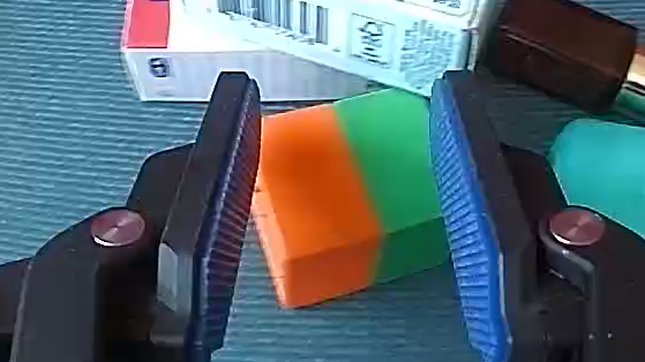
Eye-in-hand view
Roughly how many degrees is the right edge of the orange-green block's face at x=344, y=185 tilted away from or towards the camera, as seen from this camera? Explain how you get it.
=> Normal (right, down, forward): [0.00, -0.39, -0.92]
Result: away by 2°
